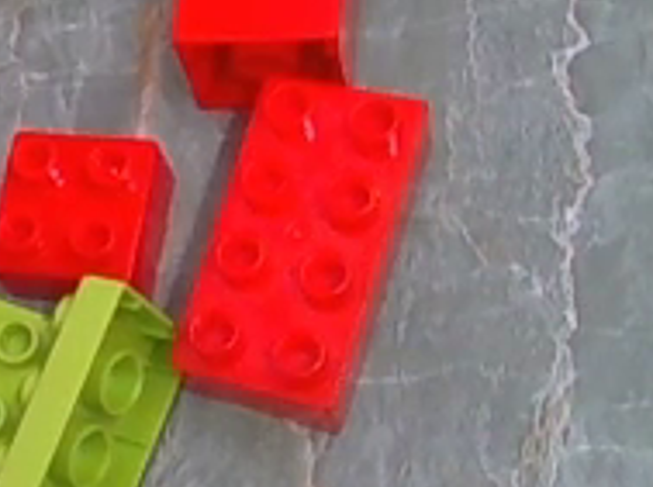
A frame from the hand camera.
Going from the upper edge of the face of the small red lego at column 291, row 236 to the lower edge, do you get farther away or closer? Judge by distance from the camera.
closer
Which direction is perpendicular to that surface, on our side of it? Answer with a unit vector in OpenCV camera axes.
[-0.07, -0.33, -0.94]
